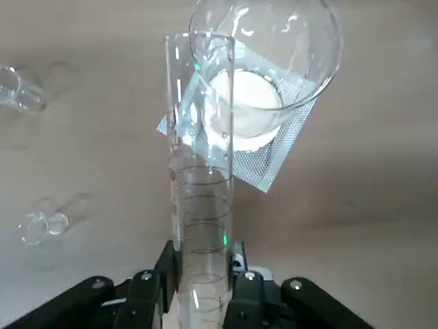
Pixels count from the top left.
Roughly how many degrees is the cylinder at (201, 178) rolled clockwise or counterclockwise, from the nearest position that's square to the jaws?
1 degree CCW
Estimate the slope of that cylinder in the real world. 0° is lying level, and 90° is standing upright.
17 degrees
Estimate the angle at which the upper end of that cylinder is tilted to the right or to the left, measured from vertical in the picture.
2 degrees left
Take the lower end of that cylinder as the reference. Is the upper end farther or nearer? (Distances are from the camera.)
nearer
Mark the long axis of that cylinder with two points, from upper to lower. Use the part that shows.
(196, 32) and (206, 328)
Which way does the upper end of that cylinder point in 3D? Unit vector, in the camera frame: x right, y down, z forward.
x=-0.02, y=-0.98, z=-0.20
